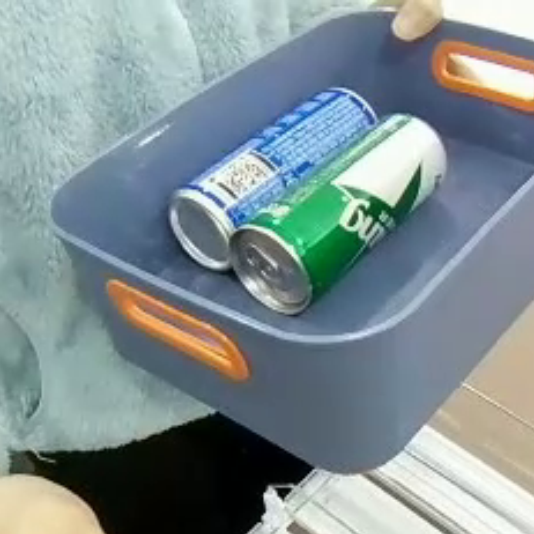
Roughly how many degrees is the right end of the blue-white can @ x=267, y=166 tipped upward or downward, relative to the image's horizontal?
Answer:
37 degrees upward
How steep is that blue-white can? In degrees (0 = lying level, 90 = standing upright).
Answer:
0 degrees
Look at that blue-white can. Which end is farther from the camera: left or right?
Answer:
the right end
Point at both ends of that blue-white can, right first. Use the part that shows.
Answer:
x=363, y=97 and x=175, y=238
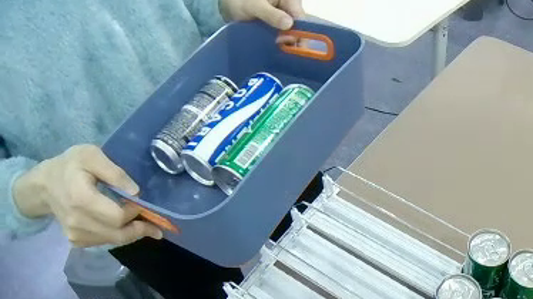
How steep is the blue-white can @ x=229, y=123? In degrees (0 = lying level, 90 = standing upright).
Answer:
3 degrees
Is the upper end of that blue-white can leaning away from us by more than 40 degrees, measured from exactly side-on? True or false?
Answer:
false
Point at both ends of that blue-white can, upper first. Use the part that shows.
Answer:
x=274, y=76 and x=186, y=171
